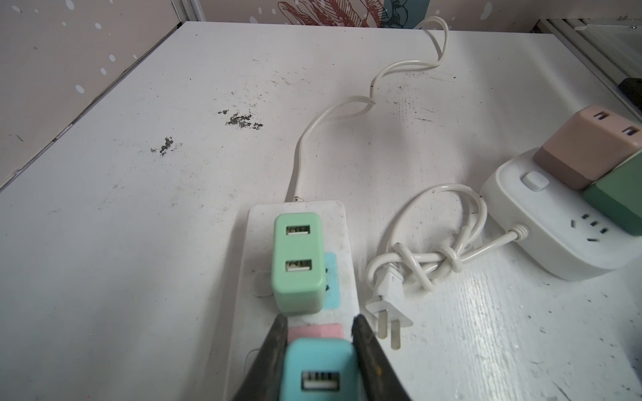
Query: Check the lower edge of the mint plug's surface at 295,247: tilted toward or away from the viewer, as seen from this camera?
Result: Toward
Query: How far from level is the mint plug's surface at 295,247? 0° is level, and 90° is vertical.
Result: 2°
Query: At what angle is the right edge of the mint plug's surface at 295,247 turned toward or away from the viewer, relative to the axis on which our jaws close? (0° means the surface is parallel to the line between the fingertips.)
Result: Toward by 1°
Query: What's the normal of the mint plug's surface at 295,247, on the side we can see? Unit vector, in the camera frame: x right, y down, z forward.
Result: [-0.01, -0.58, -0.81]
